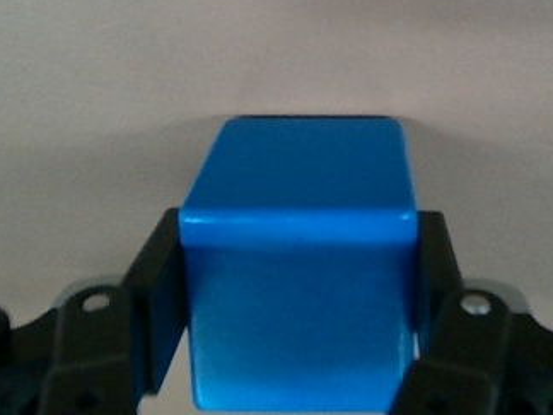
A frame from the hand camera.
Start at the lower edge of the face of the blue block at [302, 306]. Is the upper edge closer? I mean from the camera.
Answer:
yes
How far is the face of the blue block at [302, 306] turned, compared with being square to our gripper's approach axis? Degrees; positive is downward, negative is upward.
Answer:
3
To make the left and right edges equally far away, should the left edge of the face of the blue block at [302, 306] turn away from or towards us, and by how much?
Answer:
turn it 4° towards us
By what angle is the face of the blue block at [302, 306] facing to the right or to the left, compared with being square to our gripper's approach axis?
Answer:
0°
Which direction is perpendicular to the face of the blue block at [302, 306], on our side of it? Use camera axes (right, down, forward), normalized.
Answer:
(-0.10, 0.45, -0.89)
